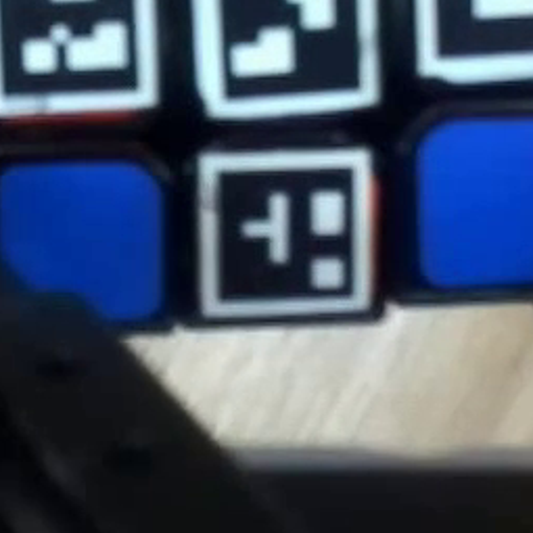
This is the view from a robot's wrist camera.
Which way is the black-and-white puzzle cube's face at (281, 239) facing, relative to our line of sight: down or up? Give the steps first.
Normal (right, down, forward): [0.21, 0.41, -0.89]
Result: Down
